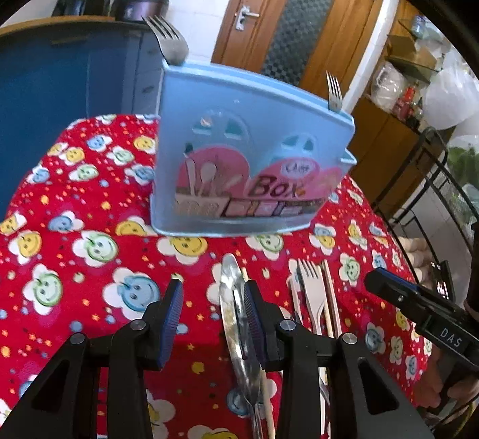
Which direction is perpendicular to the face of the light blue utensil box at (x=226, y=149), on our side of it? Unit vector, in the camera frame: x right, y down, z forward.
[0.20, 0.76, -0.62]
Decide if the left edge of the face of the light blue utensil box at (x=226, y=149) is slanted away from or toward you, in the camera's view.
Toward me.
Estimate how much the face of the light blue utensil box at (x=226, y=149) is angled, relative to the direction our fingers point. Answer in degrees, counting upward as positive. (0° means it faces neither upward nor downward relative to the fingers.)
-37
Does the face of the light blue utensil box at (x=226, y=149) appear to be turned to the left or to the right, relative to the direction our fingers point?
To the right.
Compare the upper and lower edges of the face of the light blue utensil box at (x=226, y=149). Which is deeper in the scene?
The lower edge.
